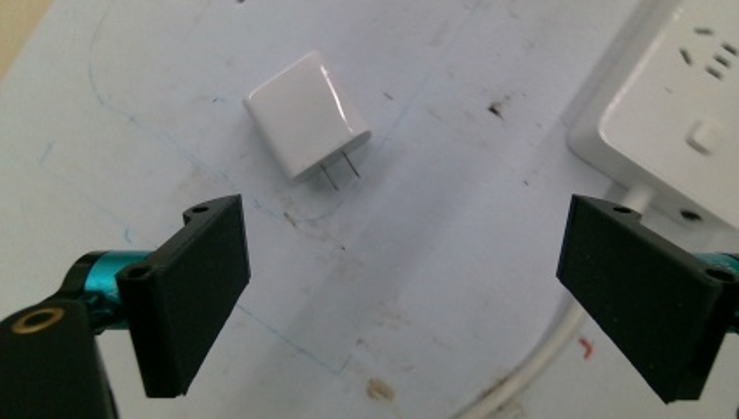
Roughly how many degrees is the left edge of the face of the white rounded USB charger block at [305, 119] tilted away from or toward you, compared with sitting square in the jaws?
Away by 3°
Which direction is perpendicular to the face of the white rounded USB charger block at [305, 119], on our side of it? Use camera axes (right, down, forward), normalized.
x=-0.05, y=-0.05, z=-1.00
